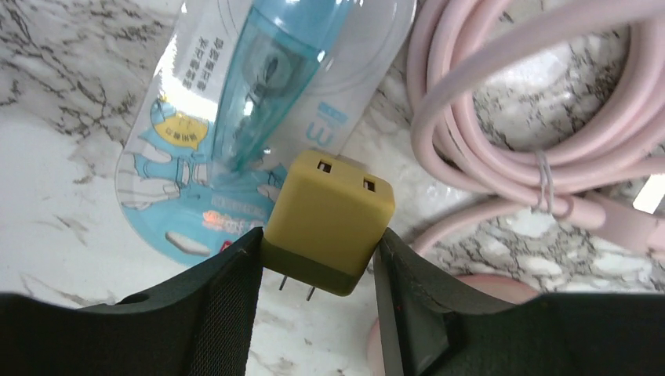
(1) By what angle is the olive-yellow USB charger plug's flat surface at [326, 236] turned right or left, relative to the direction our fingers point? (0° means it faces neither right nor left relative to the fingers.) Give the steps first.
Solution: Normal (right, down, forward): x=-0.01, y=0.35, z=-0.94
Fingers: x=0.00, y=-0.76, z=0.65
Result: 1° left
